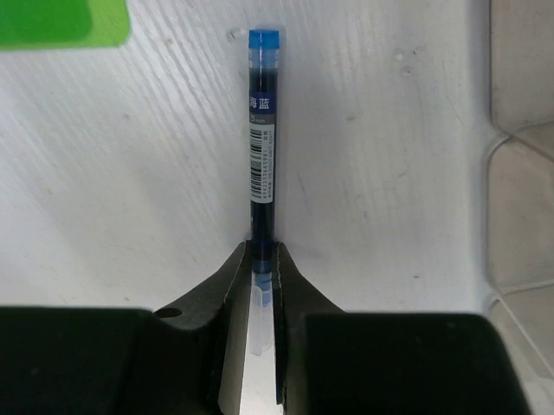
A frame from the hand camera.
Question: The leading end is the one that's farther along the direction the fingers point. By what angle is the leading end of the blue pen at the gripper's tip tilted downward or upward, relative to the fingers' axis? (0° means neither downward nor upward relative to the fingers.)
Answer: up by 71 degrees

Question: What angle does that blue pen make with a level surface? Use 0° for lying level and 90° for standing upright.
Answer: 0 degrees

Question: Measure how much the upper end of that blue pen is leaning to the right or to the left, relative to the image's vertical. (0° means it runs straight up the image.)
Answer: right by 1 degree

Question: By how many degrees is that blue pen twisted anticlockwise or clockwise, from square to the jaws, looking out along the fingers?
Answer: clockwise by 1 degree

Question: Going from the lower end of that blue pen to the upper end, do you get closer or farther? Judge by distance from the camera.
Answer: closer

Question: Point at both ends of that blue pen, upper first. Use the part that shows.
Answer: (264, 30) and (262, 303)

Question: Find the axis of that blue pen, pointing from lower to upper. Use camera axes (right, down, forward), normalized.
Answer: (0.03, -0.86, -0.51)

